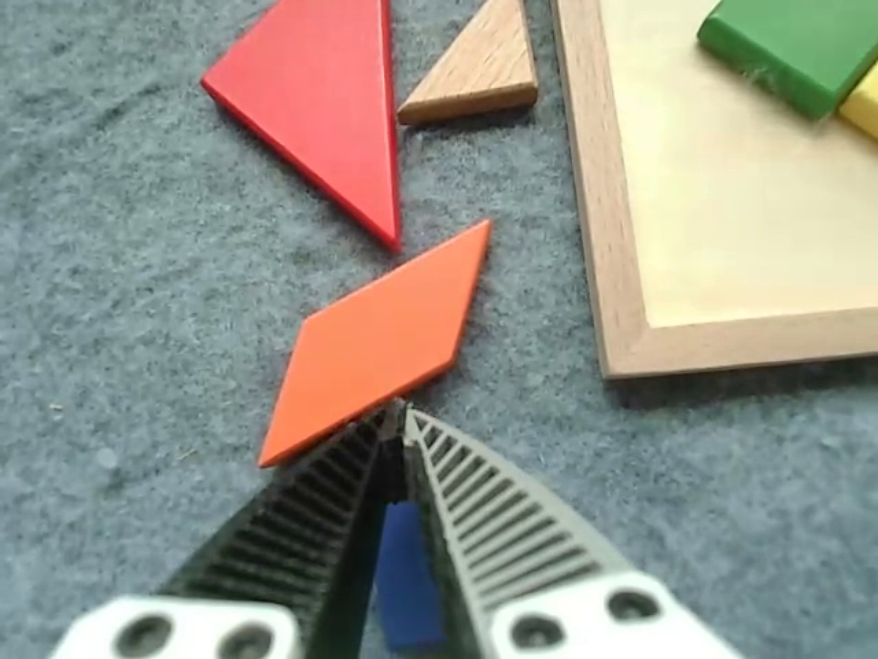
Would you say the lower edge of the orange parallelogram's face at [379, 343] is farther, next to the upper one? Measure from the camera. No.
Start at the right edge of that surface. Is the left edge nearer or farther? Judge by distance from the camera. Farther.
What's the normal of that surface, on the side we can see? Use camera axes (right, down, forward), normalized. (-0.11, -0.22, -0.97)
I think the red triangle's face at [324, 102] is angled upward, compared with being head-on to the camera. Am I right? Yes.
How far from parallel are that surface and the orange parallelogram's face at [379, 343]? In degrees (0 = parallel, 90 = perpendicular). 1 degree.
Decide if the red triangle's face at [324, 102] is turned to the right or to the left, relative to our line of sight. Left.
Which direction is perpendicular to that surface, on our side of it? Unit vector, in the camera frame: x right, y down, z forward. (-0.10, -0.22, -0.97)
